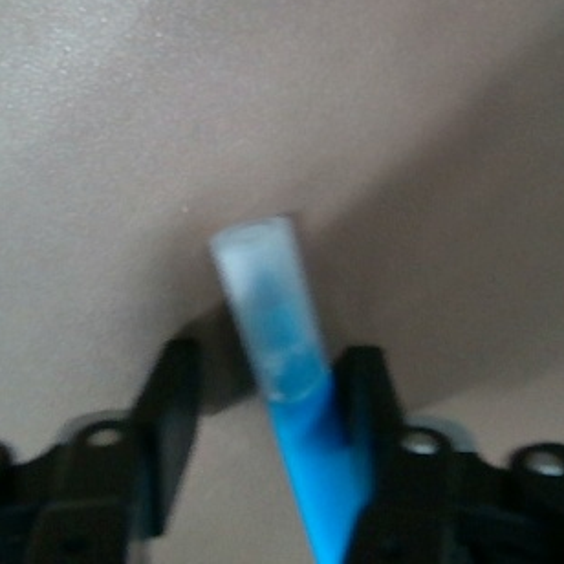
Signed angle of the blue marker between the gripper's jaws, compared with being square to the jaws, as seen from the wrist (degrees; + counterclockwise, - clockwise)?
15
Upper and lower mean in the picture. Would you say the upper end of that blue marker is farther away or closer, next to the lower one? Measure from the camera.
closer
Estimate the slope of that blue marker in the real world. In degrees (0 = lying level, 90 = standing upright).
8 degrees
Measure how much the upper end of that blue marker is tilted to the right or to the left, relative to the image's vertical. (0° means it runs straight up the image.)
16 degrees to the left
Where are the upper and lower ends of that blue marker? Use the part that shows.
<248, 222> and <347, 559>
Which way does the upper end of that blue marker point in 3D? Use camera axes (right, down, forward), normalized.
(-0.28, -0.92, -0.28)
